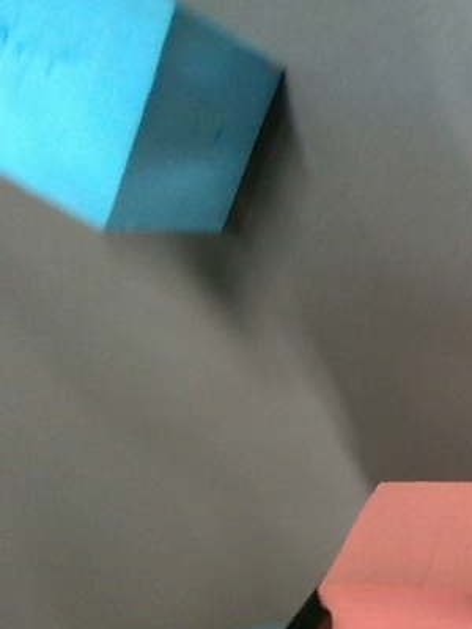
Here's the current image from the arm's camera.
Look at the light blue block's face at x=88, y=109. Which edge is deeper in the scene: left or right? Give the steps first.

Normal (right, down, forward): [-0.49, 0.15, -0.86]
Result: the left edge

